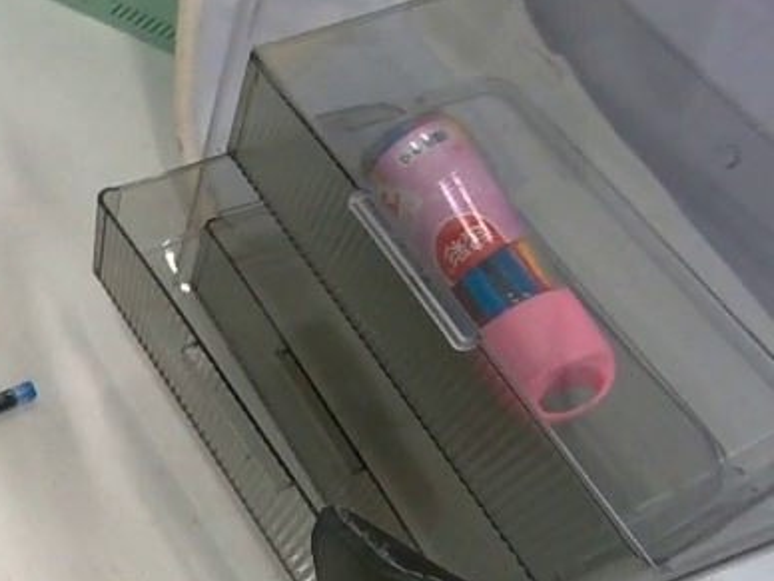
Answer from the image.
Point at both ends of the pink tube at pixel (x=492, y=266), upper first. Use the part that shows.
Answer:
(x=392, y=130) and (x=593, y=407)
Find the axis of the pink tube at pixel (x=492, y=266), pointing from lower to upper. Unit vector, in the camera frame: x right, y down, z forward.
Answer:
[-0.51, -0.78, 0.36]
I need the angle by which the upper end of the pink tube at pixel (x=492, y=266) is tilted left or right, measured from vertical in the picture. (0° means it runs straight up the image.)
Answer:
Left by 36°.
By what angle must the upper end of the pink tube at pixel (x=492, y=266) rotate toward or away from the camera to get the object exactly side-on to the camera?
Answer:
Turn it toward the camera by 19°.
